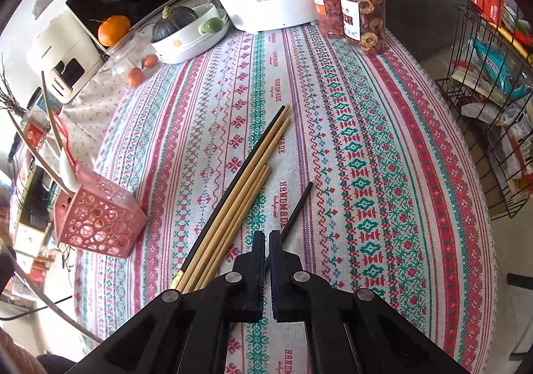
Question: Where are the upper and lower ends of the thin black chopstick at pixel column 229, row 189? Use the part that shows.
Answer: column 284, row 105 and column 180, row 274

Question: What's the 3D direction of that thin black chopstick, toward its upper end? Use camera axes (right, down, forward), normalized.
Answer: x=0.49, y=-0.84, z=0.25

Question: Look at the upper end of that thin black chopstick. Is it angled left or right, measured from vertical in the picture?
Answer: right

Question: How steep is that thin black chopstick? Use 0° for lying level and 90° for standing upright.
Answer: 3 degrees

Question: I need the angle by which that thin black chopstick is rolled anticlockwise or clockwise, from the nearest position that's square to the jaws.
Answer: 33 degrees clockwise

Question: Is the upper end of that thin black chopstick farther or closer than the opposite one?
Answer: farther

